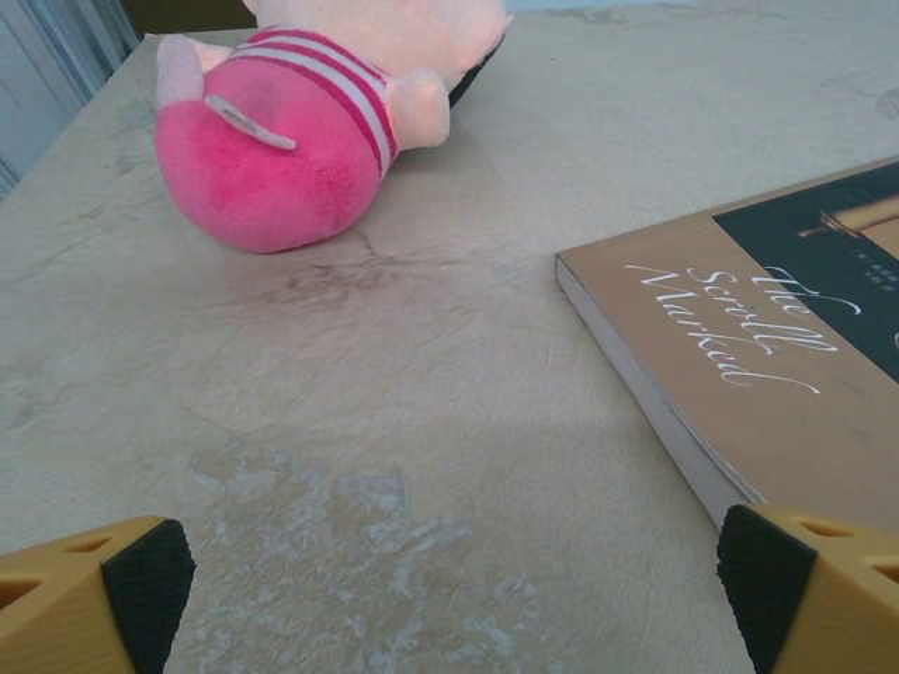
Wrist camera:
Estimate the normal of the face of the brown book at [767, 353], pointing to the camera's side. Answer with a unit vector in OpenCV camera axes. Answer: (-0.07, -0.67, -0.74)
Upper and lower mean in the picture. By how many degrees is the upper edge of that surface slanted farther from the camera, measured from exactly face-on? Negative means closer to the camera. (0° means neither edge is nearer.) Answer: 43
